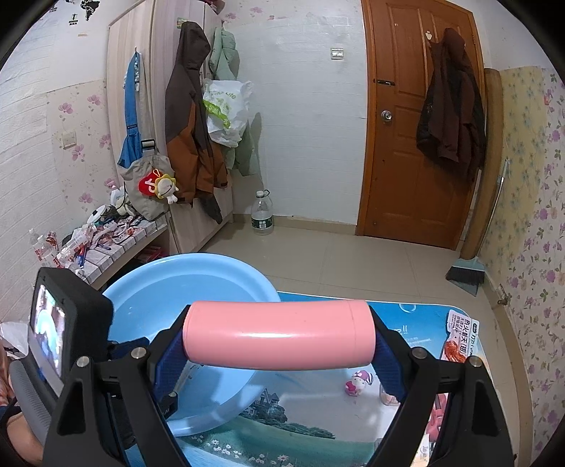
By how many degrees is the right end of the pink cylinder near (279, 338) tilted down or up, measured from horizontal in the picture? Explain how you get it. Ends: right (375, 329); left (182, 334)
Result: Up by 1°.
